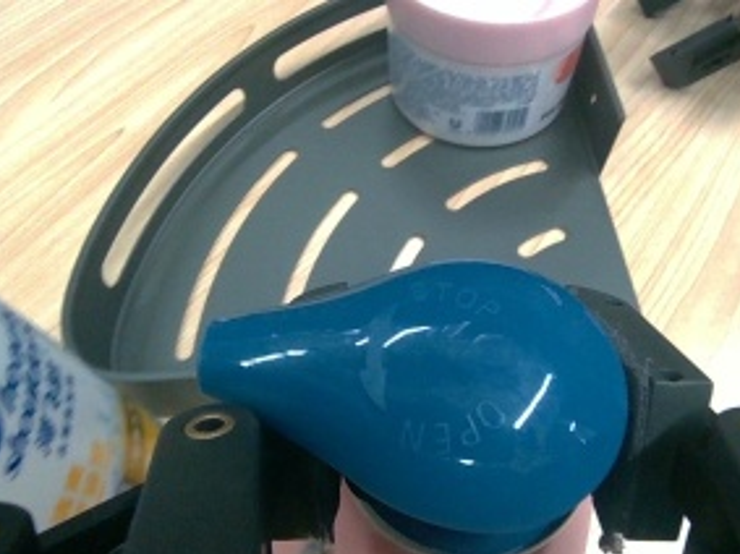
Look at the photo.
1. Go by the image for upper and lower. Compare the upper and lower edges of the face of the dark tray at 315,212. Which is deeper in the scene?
The upper edge
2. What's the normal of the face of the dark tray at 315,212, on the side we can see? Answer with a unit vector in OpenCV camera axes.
x=-0.05, y=-0.48, z=-0.87
